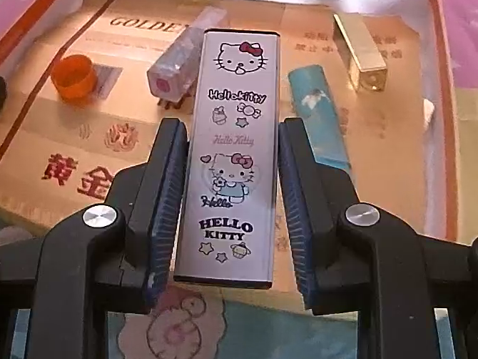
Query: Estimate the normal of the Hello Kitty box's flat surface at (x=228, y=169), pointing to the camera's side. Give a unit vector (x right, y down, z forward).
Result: (-0.05, -0.27, -0.96)
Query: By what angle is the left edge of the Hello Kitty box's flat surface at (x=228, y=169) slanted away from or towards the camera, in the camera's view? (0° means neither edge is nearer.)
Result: Away by 4 deg
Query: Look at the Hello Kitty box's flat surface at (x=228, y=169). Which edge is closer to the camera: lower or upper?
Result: Lower
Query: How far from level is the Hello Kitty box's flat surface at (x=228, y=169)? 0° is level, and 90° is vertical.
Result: 15 deg
